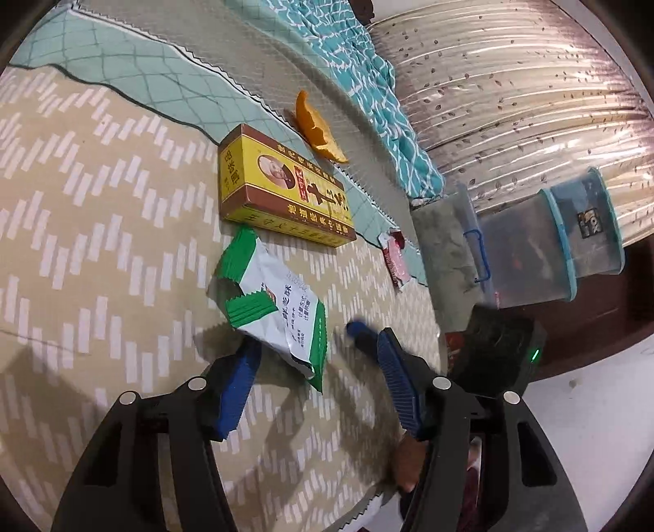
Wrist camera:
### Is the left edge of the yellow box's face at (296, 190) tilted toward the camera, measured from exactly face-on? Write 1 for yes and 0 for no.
1

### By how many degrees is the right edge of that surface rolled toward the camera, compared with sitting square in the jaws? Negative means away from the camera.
-53

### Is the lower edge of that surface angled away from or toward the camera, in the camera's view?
Toward.

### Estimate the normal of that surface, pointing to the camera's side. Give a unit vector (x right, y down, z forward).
[0.82, -0.28, -0.51]

